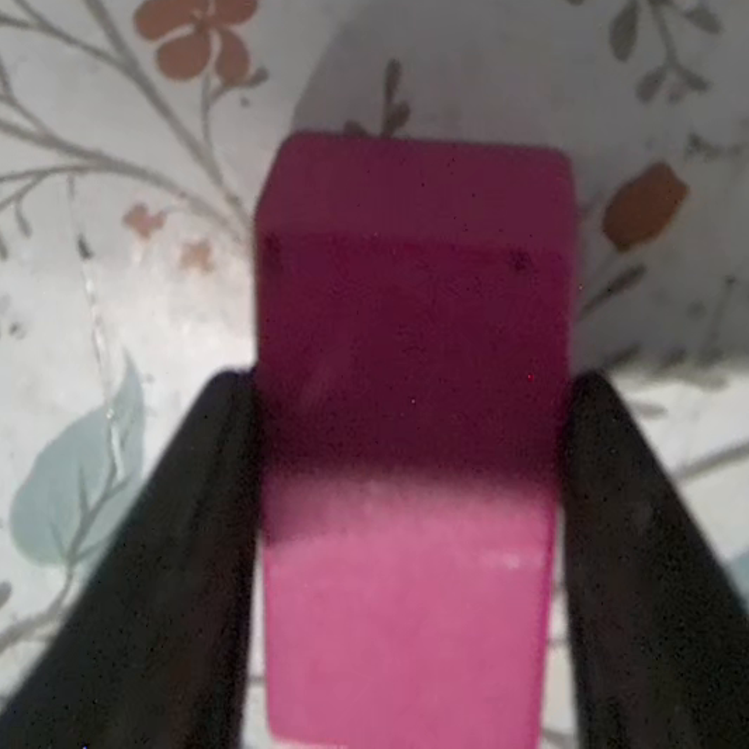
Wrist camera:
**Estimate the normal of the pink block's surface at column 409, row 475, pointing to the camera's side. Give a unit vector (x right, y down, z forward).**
[-0.10, 0.63, -0.77]

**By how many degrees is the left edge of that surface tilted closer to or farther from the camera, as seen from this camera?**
Farther by 6°.

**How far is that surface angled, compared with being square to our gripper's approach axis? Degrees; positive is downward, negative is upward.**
-13

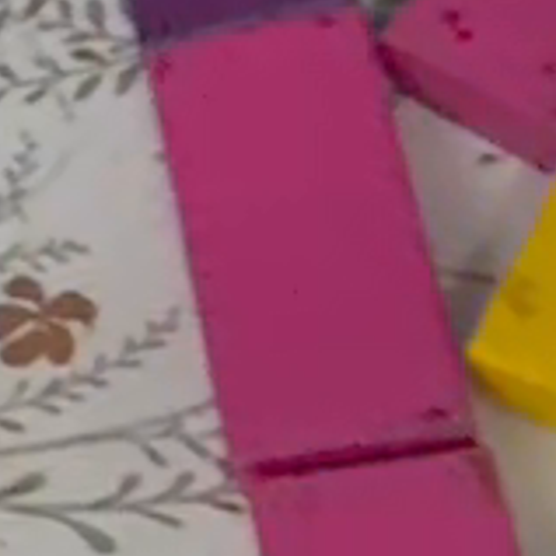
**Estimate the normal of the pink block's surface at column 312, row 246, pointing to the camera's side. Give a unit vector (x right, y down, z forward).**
[-0.16, -0.42, -0.89]

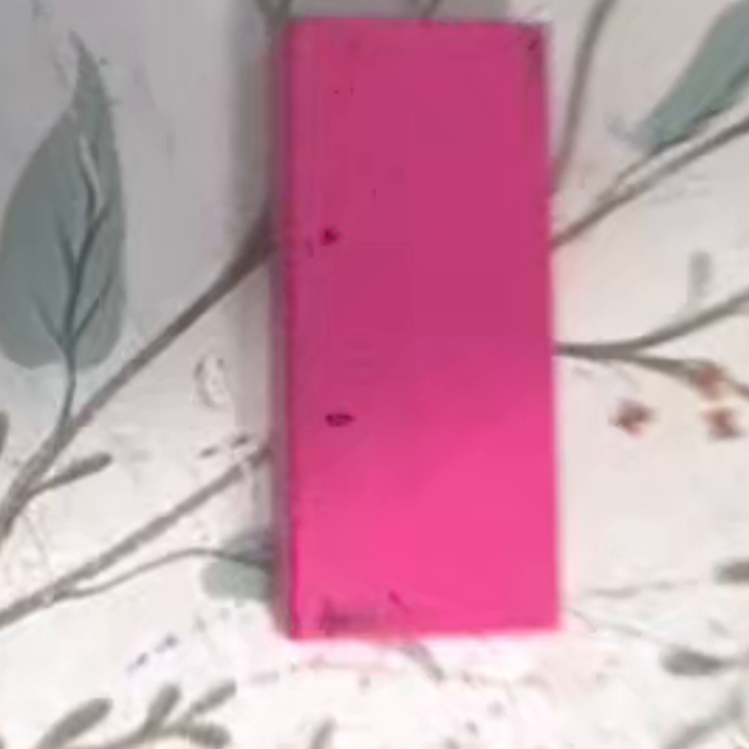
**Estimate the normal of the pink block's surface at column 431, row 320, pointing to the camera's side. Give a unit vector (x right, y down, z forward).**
[0.27, -0.04, -0.96]

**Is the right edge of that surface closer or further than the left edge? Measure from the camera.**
Further.

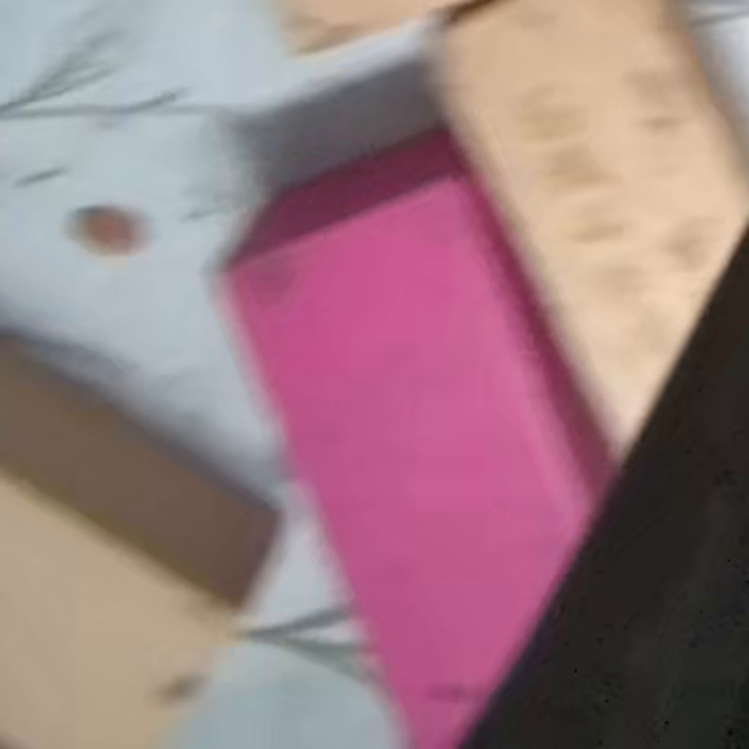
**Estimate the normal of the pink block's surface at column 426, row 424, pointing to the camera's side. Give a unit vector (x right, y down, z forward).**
[-0.24, 0.56, -0.79]

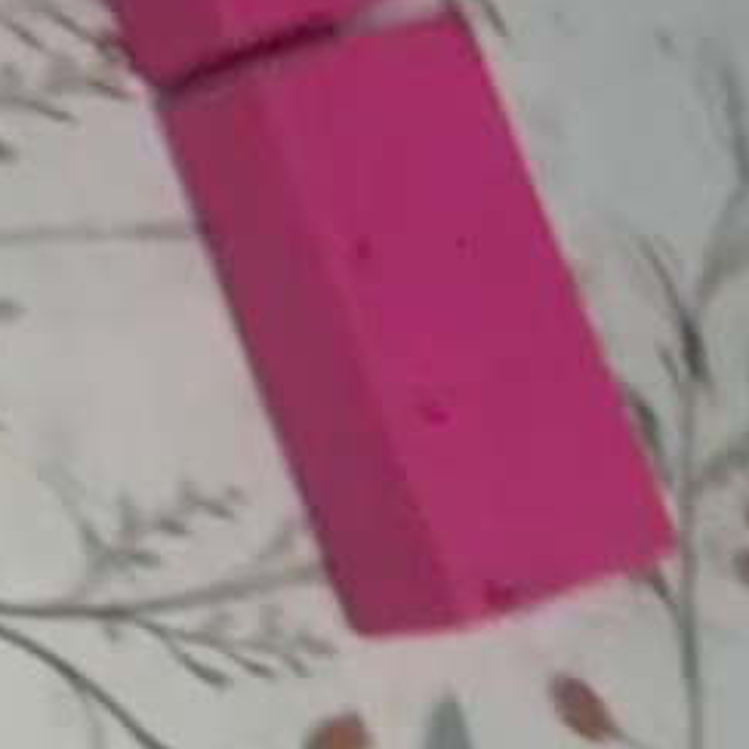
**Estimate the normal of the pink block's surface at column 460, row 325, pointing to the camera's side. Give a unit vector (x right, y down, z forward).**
[0.67, -0.18, -0.72]

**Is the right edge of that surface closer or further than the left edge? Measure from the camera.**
Further.

